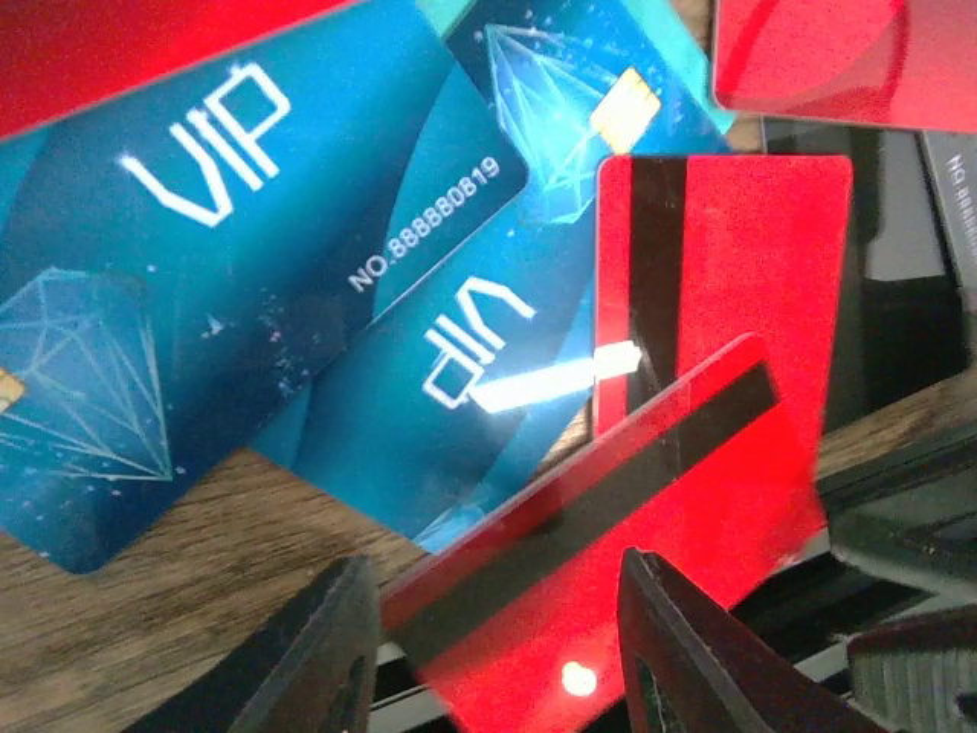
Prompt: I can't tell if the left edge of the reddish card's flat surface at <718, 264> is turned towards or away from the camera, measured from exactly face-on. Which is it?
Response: Towards.

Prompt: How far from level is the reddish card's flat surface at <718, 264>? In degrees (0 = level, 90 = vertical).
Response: 0 degrees.

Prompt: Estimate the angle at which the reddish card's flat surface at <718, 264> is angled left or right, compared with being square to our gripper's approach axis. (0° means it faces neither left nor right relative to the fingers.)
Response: Right by 22 degrees.

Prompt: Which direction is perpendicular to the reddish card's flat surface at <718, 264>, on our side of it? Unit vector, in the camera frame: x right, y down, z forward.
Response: x=0.35, y=0.22, z=-0.91

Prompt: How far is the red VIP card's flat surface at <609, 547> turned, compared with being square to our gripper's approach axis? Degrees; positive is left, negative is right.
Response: -21

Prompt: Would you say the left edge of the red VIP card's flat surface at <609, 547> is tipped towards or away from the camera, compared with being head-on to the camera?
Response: Towards.

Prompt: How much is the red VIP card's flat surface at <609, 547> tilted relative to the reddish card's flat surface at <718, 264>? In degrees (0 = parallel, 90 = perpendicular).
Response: 0 degrees.

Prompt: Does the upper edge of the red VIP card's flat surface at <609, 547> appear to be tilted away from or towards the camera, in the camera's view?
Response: Towards.

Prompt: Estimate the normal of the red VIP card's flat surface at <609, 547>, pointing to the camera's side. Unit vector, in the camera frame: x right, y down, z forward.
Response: x=0.34, y=0.22, z=-0.91

